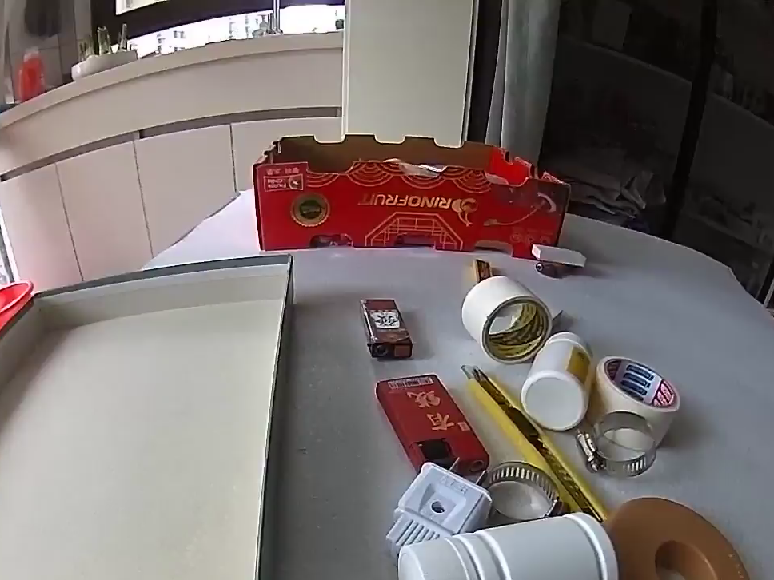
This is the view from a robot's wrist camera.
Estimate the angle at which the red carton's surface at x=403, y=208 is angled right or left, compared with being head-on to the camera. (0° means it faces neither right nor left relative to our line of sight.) 8 deg right
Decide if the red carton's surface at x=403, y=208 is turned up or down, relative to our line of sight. Down
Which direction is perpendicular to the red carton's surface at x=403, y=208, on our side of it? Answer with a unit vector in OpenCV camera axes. (0.10, 0.44, -0.89)
